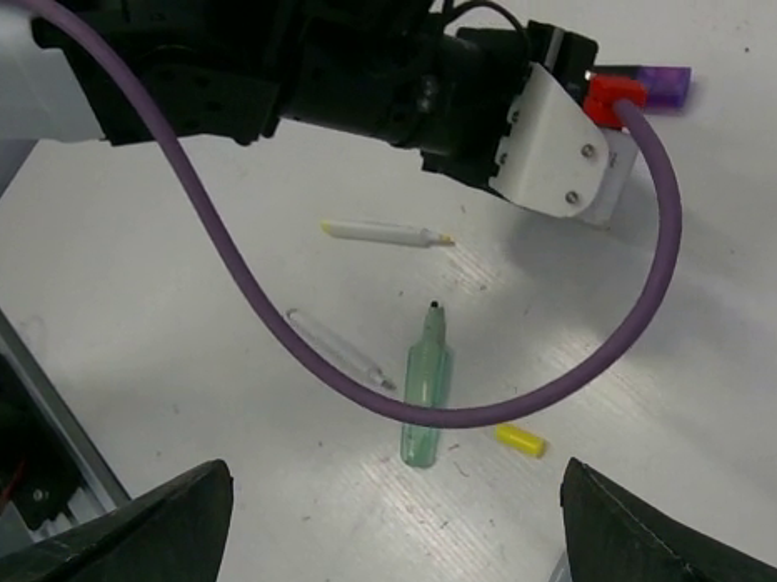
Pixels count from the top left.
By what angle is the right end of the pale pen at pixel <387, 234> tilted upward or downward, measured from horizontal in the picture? 6° downward
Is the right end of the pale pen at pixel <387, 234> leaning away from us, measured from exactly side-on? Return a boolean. False
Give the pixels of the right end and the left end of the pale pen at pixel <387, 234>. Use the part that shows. <454, 241> and <320, 227>
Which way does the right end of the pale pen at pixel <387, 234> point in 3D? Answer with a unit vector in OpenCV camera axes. x=0.85, y=0.12, z=-0.50
